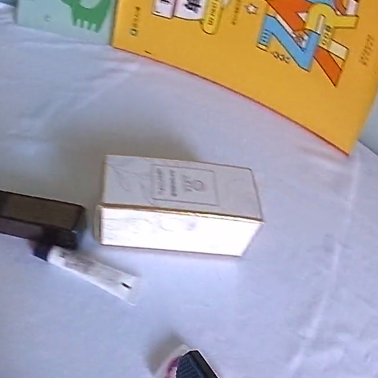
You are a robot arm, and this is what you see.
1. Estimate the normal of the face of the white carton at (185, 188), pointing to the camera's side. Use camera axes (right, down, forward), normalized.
[0.21, -0.63, -0.75]
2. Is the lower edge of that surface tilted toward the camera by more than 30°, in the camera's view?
yep
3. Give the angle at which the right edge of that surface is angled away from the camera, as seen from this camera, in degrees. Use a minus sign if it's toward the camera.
15
